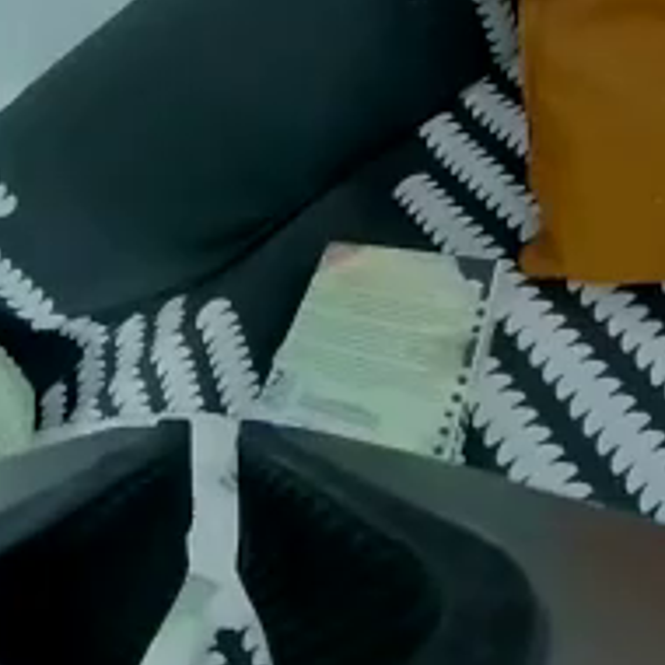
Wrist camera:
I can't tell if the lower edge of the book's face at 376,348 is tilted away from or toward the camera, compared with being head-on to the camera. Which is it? toward
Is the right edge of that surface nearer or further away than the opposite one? nearer
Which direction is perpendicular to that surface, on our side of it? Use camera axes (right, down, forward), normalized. x=-0.33, y=-0.44, z=-0.83
